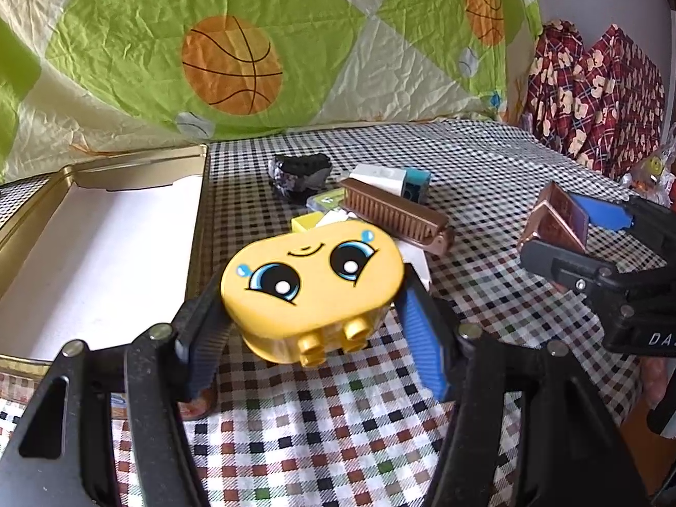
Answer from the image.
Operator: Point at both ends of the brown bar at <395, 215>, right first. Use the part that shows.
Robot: <452, 243> and <337, 187>
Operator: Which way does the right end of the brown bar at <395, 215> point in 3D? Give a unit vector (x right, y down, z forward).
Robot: (0.71, 0.47, -0.52)
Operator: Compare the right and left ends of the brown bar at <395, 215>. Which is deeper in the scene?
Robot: left
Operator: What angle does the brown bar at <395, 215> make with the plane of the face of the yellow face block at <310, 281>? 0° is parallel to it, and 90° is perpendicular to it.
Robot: 11°
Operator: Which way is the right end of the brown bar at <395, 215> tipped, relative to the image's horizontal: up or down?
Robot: down
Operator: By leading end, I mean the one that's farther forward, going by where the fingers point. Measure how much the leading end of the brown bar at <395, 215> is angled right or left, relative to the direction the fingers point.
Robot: left by 42°
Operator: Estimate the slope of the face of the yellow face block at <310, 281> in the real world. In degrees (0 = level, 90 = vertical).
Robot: 17°
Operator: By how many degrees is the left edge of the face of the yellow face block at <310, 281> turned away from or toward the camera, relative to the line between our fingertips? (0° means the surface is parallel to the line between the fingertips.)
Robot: 0°
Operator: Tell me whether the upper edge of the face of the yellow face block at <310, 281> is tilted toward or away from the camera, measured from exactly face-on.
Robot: away
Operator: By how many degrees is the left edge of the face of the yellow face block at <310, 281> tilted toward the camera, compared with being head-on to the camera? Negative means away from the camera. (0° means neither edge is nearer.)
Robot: 0
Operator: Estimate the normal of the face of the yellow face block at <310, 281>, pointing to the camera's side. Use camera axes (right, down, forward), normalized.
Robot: (0.06, -0.57, -0.82)
